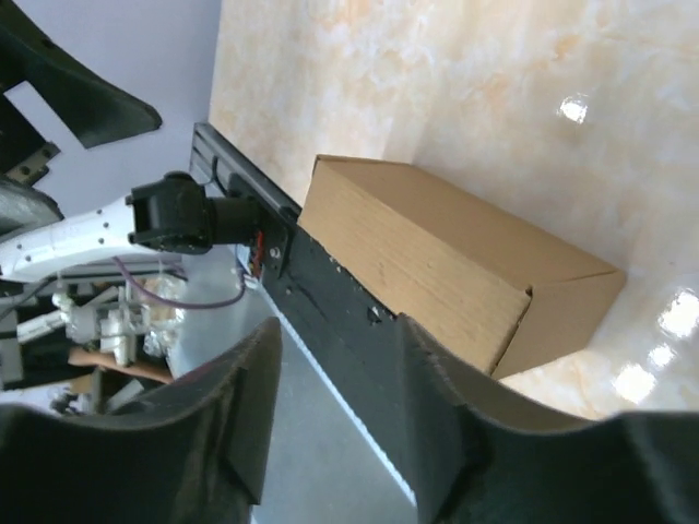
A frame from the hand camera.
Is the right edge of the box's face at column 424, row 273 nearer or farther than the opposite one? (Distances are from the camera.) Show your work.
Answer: Normal (right, down, forward): (-0.77, -0.03, -0.63)
Result: Nearer
